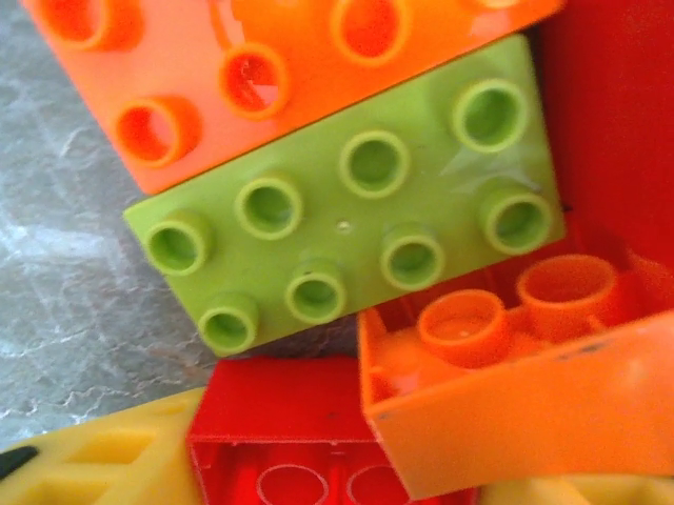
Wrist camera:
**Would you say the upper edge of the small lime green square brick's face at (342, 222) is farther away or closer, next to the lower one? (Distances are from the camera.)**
closer

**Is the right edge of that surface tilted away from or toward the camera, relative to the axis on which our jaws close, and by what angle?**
toward by 1 degree

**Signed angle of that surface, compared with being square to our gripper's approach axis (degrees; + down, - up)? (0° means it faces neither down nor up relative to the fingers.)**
-2

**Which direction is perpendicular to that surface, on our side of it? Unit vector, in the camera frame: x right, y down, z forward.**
x=-0.02, y=0.40, z=-0.91

